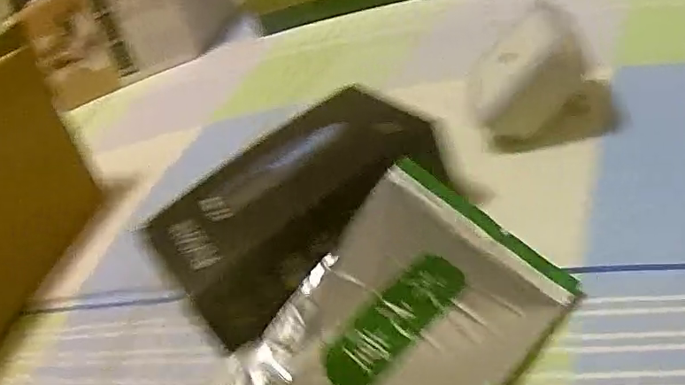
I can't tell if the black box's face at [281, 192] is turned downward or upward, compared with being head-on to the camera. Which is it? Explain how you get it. Normal (right, down, forward): [-0.34, -0.77, -0.54]
Result: Up.
